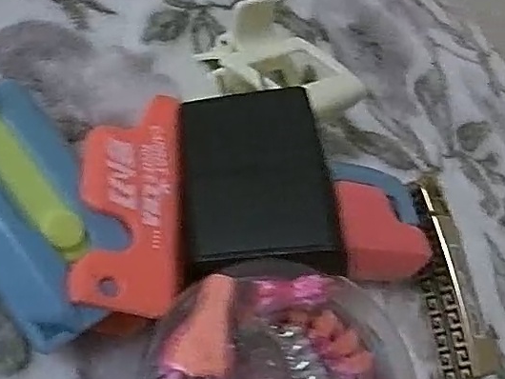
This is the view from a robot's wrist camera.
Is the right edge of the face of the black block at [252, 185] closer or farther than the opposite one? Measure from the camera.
closer
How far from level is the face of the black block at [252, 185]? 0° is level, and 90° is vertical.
43 degrees
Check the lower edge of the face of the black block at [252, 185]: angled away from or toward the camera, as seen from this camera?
toward the camera
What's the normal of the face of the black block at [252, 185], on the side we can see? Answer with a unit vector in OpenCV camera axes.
[-0.15, -0.47, -0.87]
